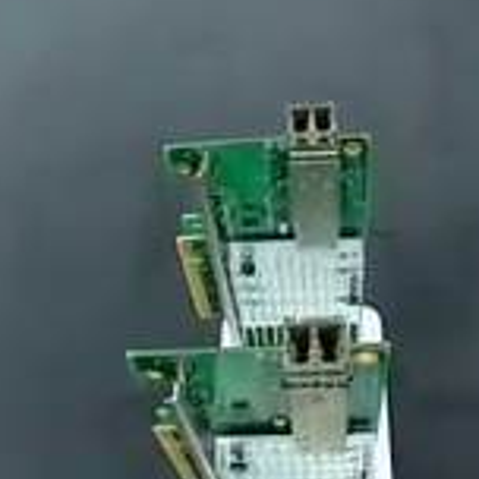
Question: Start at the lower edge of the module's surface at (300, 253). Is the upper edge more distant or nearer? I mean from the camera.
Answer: nearer

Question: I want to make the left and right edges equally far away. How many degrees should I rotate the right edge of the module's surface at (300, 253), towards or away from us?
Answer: turn it 5° away from us

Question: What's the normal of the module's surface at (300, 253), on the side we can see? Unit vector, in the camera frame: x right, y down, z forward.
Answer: x=-0.12, y=0.72, z=-0.68

